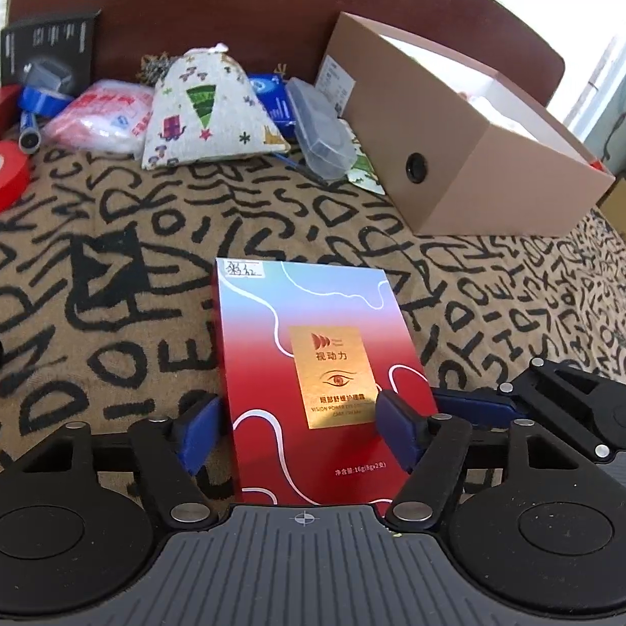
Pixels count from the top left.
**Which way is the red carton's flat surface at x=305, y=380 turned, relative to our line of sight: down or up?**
Up.

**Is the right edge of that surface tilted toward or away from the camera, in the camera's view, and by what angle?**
Away by 17 deg.

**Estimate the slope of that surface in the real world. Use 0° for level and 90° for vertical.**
2 deg.

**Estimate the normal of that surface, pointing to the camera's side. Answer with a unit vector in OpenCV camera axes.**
(0.28, -0.60, -0.75)

